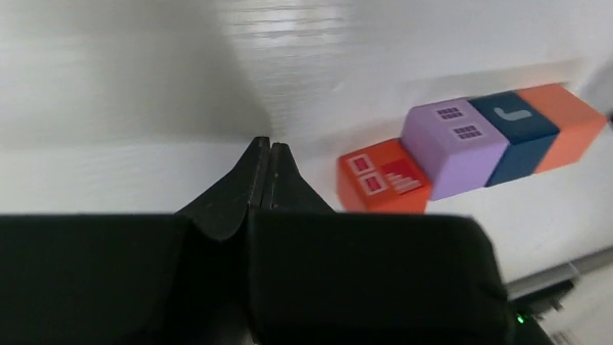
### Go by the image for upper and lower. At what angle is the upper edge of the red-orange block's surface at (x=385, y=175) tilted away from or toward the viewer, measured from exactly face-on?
38 degrees away from the viewer

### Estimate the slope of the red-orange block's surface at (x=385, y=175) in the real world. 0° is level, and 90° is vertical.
90 degrees

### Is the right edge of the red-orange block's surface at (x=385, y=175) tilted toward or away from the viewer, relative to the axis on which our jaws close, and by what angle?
5 degrees toward the viewer

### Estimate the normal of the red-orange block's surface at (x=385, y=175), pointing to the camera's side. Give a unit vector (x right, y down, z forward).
[-0.05, -0.61, -0.79]

